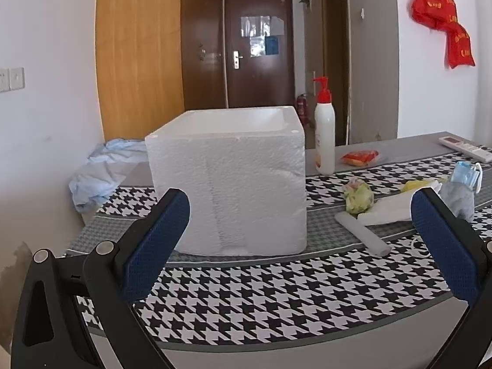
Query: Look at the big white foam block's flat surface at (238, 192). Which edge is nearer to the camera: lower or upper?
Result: The upper edge.
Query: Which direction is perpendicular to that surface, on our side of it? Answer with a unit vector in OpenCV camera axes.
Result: [-0.08, 0.44, -0.89]
